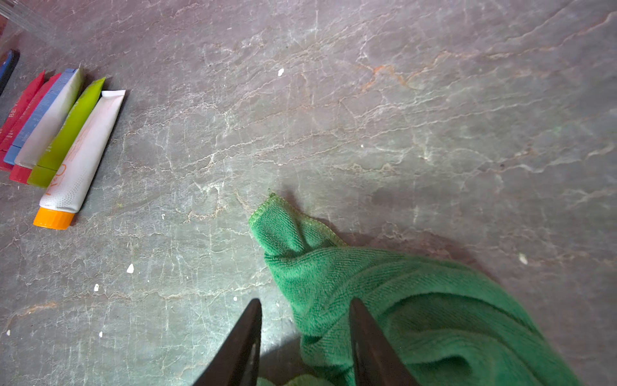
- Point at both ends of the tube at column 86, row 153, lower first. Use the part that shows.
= column 50, row 228 and column 118, row 86
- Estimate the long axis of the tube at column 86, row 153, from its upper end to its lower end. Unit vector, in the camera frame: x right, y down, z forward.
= (-0.14, 0.94, -0.31)
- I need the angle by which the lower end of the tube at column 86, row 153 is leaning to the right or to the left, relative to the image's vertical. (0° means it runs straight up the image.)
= left by 26°
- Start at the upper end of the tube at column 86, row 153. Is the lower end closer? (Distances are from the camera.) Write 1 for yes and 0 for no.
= 1
